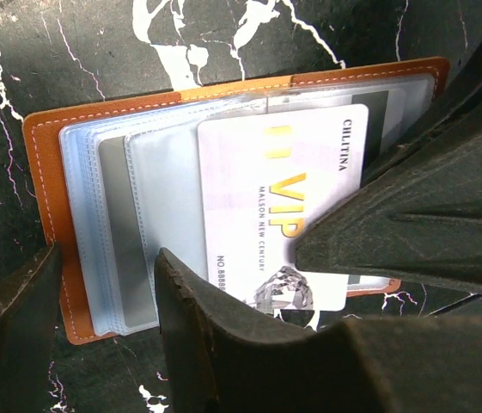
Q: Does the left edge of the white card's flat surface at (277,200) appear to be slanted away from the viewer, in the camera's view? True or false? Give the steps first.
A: Normal (right, down, forward): [0.20, 0.40, -0.90]
Result: false
